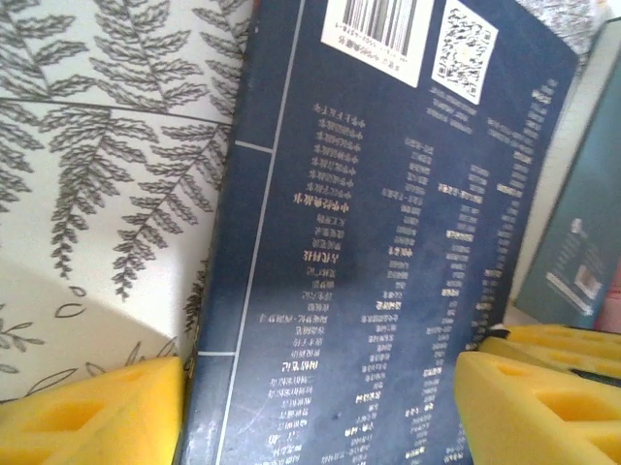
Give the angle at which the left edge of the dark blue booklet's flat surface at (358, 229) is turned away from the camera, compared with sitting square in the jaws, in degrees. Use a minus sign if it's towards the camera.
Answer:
-32
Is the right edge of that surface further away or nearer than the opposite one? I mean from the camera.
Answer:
further away
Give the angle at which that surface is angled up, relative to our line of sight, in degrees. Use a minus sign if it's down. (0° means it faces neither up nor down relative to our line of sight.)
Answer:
-10
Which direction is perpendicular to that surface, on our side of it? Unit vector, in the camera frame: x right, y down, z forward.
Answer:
x=0.52, y=0.14, z=-0.84
